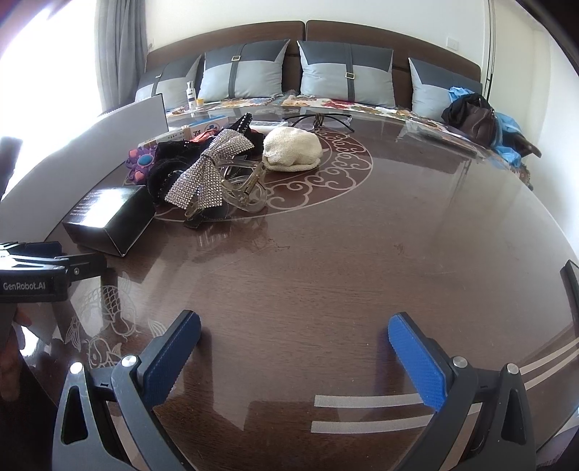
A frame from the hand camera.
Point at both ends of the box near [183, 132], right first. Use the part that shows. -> [228, 120] and [138, 148]
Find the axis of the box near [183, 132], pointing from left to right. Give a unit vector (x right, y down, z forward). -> [0.84, -0.36, 0.39]
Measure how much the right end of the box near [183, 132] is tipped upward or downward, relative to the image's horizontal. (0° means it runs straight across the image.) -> Up by 17°
